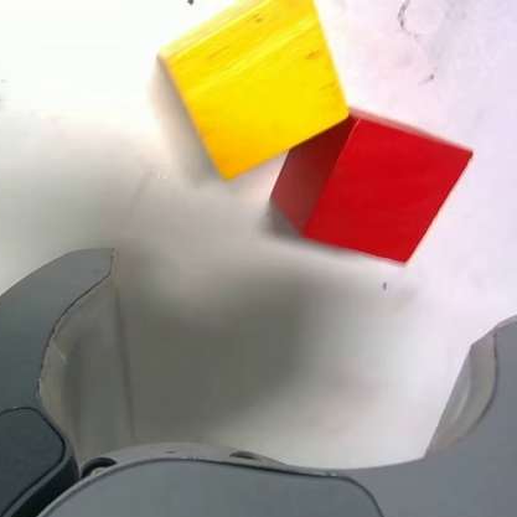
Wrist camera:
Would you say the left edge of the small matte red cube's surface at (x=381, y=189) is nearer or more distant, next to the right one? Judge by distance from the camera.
nearer
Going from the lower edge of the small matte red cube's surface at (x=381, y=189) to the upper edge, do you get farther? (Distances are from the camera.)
nope
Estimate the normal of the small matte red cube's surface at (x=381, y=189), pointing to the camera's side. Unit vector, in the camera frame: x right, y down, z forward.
x=0.23, y=0.46, z=-0.86
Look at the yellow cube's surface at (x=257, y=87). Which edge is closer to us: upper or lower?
upper
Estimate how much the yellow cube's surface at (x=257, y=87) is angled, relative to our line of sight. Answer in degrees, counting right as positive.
14
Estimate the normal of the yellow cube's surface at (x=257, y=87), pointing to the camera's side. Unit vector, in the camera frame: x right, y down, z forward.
x=0.24, y=0.44, z=-0.86
